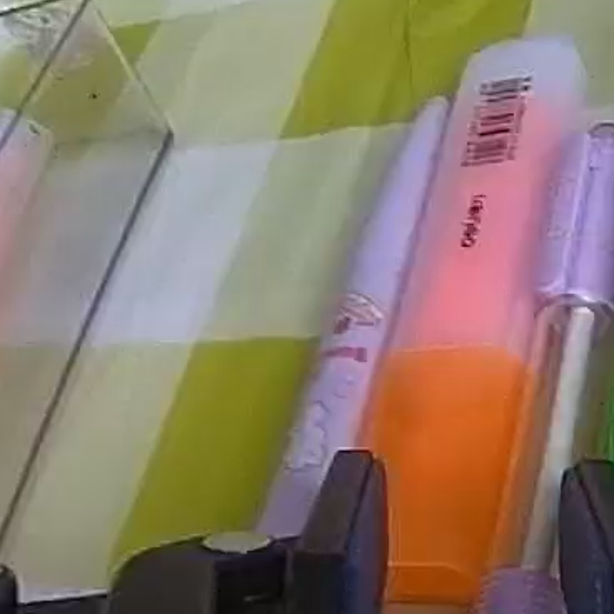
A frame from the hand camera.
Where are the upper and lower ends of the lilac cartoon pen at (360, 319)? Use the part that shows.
(438, 98) and (283, 539)
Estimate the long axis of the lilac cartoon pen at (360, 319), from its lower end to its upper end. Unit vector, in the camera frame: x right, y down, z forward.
(0.30, -0.76, 0.59)
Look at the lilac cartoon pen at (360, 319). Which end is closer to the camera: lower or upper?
lower
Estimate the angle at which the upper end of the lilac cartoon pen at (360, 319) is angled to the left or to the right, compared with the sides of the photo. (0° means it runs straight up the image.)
19° right
